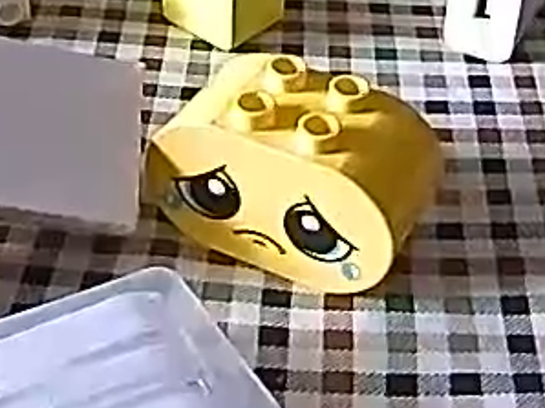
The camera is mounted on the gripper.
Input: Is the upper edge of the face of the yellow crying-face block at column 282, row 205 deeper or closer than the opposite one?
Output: Closer.
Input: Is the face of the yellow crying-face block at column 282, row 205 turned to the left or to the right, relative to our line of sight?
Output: To the left.
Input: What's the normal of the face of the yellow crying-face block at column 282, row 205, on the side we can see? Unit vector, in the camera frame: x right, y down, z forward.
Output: (-0.46, 0.56, -0.69)
